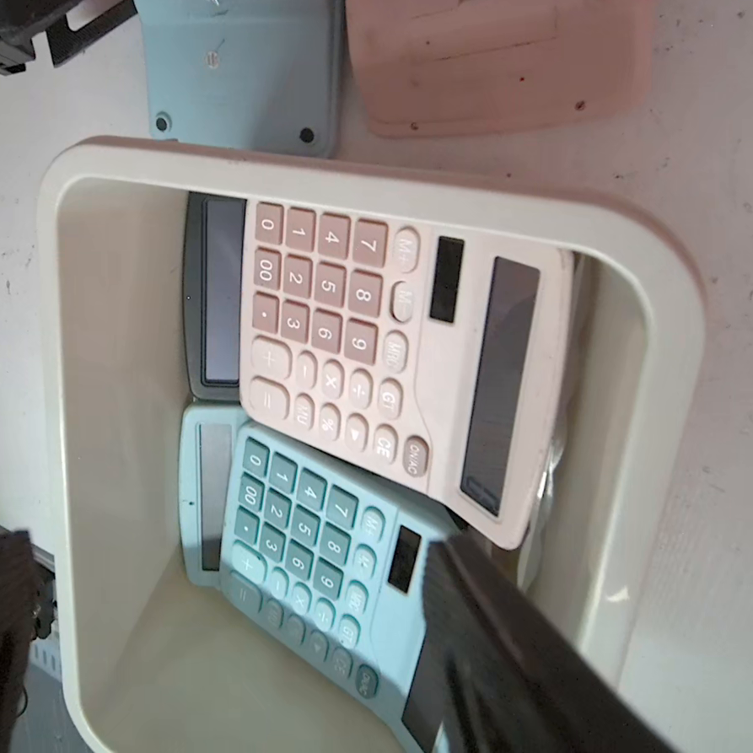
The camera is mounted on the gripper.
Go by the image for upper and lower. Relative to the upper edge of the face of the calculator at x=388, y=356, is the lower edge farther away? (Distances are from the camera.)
yes
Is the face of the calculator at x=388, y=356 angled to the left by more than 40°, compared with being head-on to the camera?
no
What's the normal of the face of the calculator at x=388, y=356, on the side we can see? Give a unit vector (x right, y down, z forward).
[-0.34, 0.34, -0.87]
